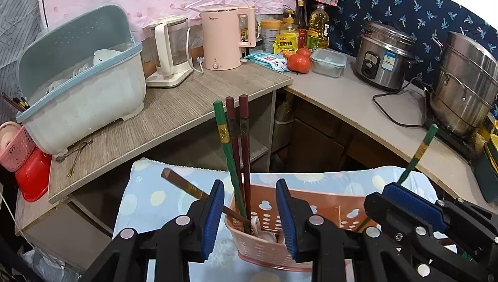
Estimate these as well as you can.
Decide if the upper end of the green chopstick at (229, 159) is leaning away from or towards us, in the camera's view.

Towards

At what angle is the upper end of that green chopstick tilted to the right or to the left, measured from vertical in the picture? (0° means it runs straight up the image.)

13 deg left

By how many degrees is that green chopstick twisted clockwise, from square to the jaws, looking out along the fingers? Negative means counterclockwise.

-10

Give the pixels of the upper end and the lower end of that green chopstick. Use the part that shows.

(217, 100) and (243, 217)

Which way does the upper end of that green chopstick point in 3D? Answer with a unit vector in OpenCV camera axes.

(-0.16, -0.91, -0.38)

